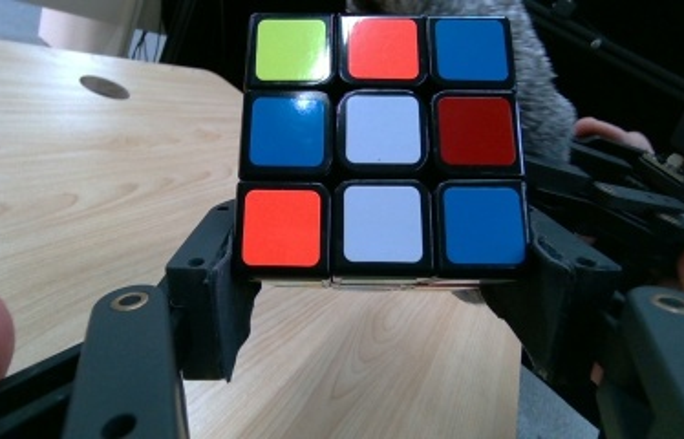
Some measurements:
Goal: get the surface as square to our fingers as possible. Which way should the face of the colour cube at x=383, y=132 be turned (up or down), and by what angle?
turn it down by 30°
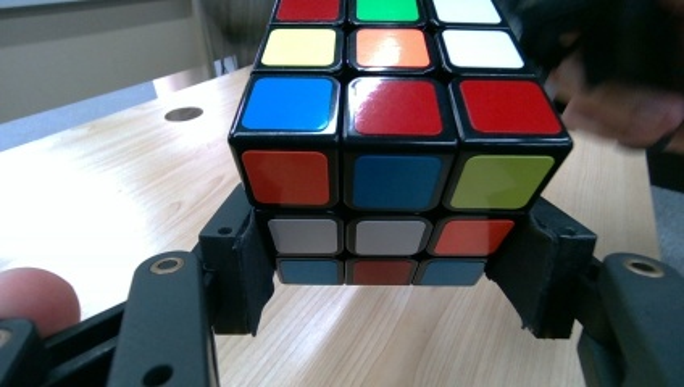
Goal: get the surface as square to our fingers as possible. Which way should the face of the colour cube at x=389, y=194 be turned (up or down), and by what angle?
turn it up by 31°
